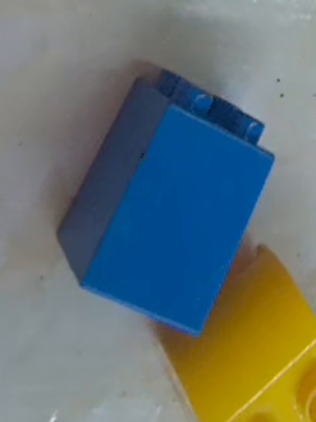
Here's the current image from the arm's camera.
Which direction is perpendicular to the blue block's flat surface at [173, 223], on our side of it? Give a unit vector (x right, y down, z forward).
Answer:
(0.24, 0.27, -0.93)
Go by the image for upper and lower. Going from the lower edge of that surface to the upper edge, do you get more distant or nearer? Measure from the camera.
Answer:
nearer
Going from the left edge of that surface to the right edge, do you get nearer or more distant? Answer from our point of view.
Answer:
more distant
